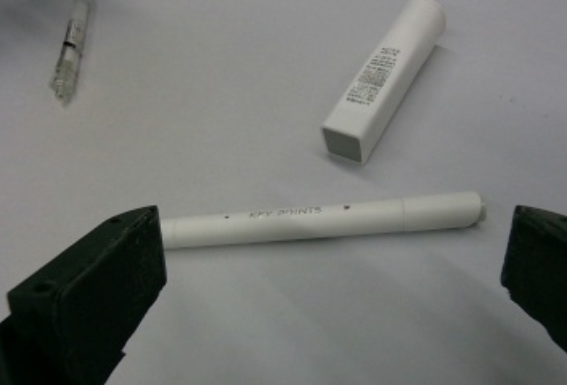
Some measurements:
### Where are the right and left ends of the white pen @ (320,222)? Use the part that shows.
(485,208) and (161,235)

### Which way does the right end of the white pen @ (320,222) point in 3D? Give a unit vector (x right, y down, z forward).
x=0.97, y=-0.10, z=-0.24

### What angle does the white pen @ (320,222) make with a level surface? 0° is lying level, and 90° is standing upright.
0 deg

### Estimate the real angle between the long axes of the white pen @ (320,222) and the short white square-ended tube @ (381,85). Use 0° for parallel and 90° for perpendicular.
57 deg

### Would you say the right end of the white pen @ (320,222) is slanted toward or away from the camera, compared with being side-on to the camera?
toward the camera

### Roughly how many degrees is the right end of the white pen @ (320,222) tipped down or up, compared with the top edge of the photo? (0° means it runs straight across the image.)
up by 5 deg

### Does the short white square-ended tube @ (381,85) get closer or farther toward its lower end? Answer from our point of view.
closer

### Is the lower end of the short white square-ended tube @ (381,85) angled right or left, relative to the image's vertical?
left

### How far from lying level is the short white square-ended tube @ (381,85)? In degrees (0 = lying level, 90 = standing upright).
2 deg

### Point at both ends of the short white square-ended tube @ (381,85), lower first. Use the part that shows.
(333,155) and (439,2)

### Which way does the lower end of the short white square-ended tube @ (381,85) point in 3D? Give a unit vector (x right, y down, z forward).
x=-0.56, y=0.78, z=-0.29

